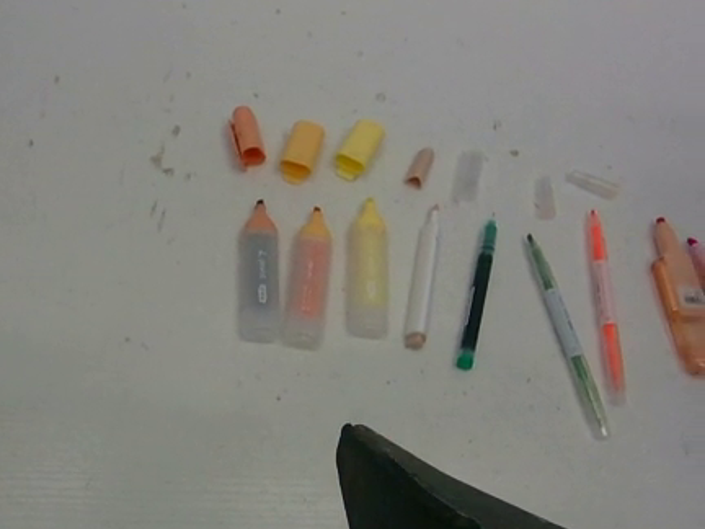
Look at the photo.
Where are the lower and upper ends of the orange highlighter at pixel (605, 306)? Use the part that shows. (618, 402) and (592, 211)
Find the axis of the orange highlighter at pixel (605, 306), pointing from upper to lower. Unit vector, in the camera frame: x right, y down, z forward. [-0.02, 0.86, -0.50]
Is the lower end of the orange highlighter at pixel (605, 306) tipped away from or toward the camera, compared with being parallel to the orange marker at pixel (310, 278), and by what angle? Away by 1 degree.
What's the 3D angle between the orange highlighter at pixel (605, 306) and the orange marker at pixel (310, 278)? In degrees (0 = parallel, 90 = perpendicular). 2 degrees.
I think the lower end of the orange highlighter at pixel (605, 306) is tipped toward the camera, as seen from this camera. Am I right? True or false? True.
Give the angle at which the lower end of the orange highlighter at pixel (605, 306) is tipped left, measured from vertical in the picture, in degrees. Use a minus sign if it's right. -8
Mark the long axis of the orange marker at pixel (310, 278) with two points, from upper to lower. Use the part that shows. (317, 208) and (303, 348)
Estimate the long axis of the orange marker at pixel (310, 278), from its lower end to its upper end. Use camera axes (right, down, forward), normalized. [0.05, -0.86, 0.50]
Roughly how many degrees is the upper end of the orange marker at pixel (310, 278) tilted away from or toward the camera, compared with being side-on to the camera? Away by 29 degrees.
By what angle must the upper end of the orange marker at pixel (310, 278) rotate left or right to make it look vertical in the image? Turn it left by 6 degrees.
